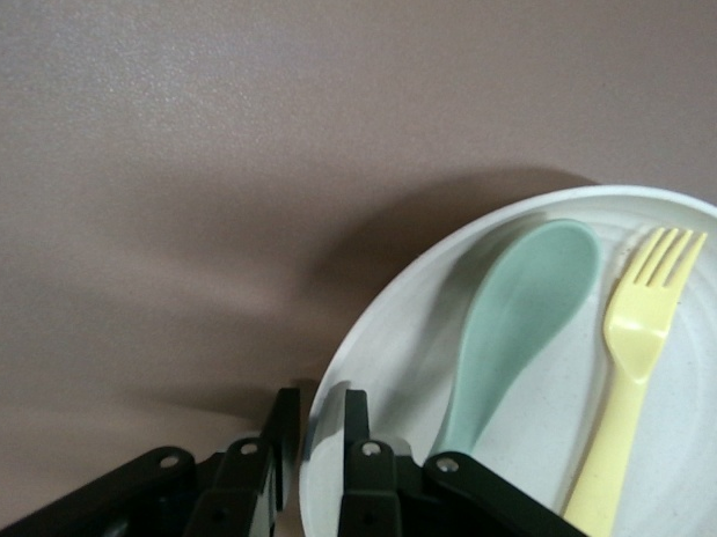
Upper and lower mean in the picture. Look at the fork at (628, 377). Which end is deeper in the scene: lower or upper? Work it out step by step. Ends: upper (664, 226); lower (589, 536)
Axis, lower to upper (right, down, forward): x=0.10, y=-0.97, z=-0.21
Result: lower
